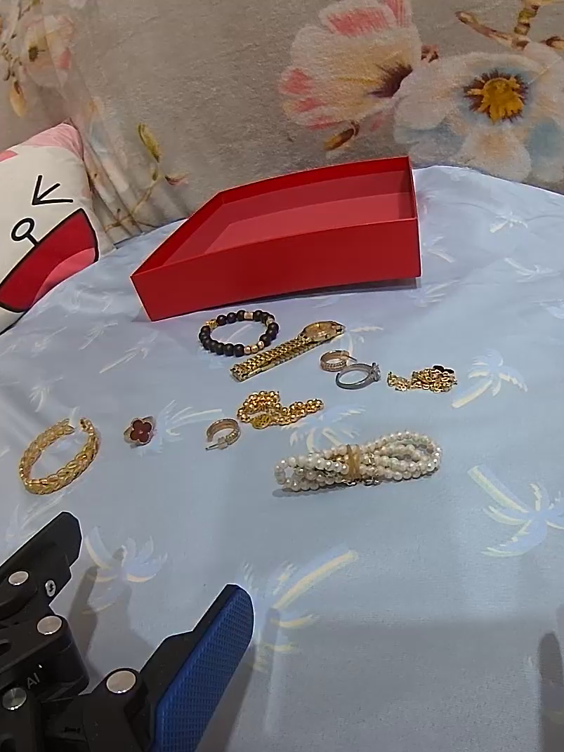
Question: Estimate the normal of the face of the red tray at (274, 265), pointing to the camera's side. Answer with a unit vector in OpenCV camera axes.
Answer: [-0.16, 0.67, -0.72]

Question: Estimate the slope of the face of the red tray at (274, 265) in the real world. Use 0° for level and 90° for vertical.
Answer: 82 degrees

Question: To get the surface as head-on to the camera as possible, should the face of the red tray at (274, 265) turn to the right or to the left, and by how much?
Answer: turn it right by 13 degrees

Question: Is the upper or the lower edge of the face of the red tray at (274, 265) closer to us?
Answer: upper

